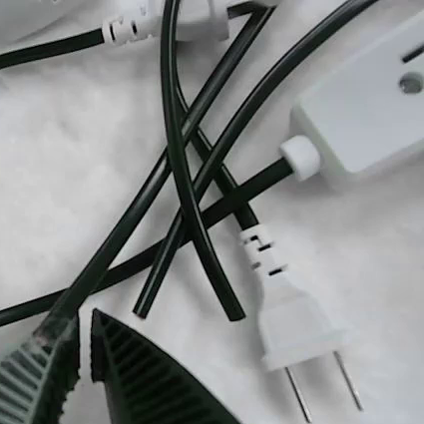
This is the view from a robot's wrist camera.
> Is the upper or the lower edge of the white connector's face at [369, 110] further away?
Upper
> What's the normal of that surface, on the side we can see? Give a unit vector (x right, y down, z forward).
[-0.11, -0.20, -0.97]
